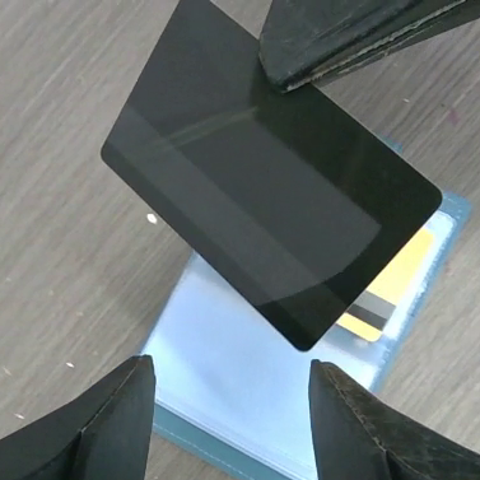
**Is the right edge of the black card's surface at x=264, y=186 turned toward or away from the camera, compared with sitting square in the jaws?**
toward

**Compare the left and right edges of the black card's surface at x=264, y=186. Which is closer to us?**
right

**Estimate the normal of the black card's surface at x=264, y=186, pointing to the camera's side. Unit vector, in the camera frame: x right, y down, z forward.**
[-0.43, 0.06, -0.90]

